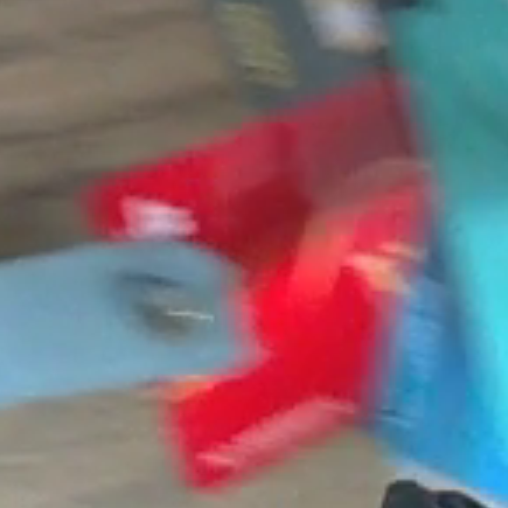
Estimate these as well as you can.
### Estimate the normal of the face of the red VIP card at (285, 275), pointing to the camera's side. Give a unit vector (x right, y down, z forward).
x=0.54, y=-0.06, z=-0.84

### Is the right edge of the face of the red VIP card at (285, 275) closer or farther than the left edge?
farther

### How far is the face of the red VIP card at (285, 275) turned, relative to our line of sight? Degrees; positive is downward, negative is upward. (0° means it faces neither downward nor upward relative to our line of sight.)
-4

